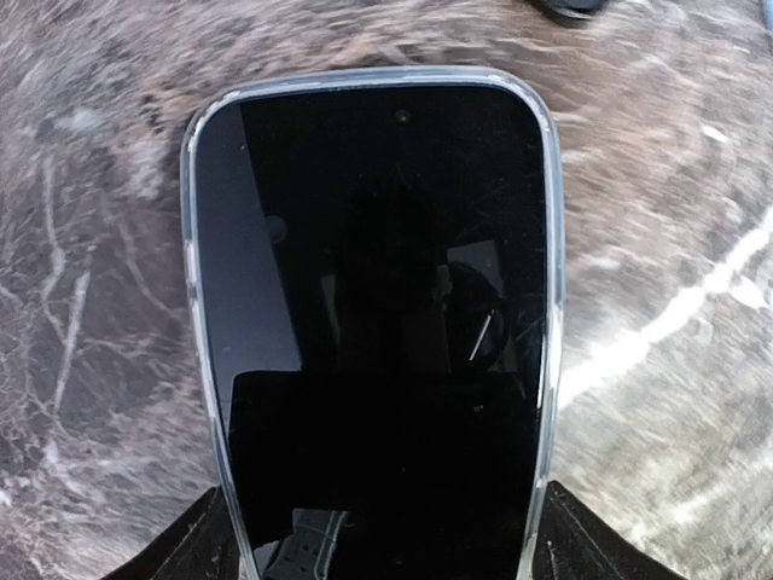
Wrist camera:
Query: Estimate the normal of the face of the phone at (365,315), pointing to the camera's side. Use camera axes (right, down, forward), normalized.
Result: (0.03, 0.09, -1.00)
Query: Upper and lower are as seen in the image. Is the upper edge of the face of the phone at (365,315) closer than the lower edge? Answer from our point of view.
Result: yes
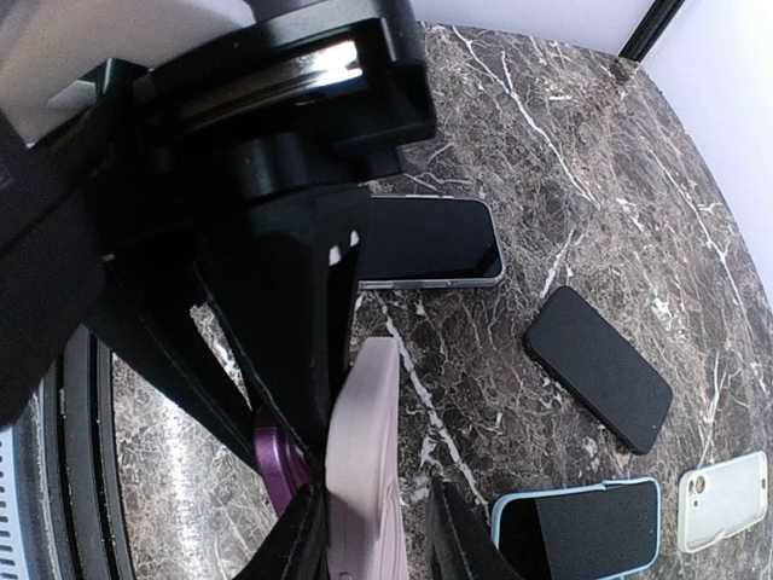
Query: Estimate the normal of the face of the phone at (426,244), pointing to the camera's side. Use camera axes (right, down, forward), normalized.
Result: (0.16, -0.38, -0.91)
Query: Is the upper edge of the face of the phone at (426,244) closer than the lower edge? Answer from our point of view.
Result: no
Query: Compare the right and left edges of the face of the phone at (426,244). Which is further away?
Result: right
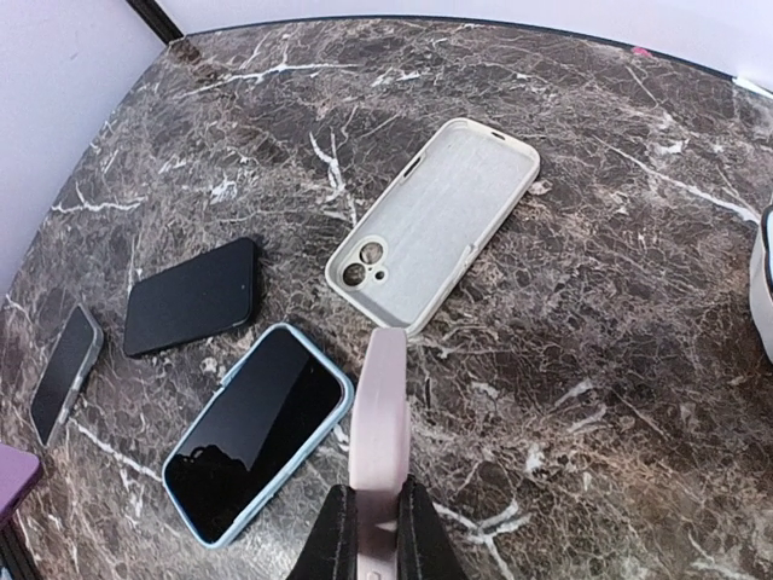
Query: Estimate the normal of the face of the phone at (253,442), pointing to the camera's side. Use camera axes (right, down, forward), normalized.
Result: (-0.32, -0.36, -0.87)
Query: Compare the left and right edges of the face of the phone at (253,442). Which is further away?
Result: left
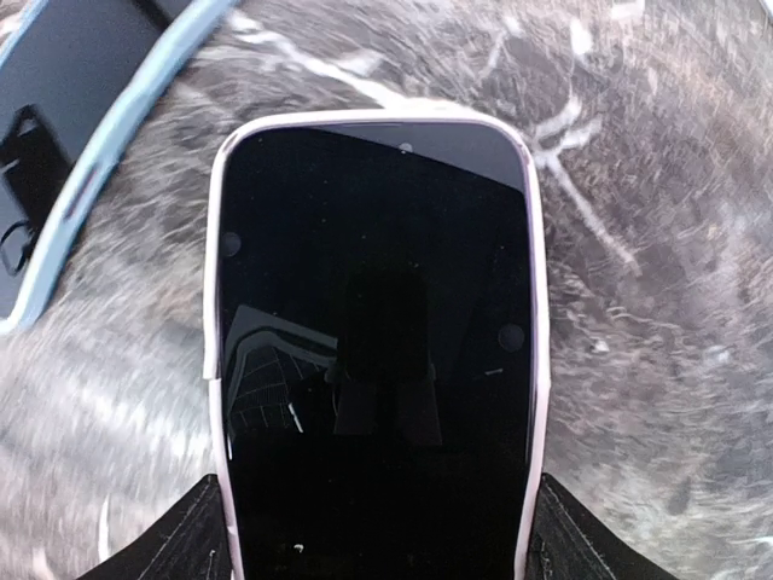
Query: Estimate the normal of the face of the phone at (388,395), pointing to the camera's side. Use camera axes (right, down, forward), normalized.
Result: (0.04, -0.11, -0.99)
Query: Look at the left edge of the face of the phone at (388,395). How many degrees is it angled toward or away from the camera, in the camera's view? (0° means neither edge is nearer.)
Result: toward by 3 deg
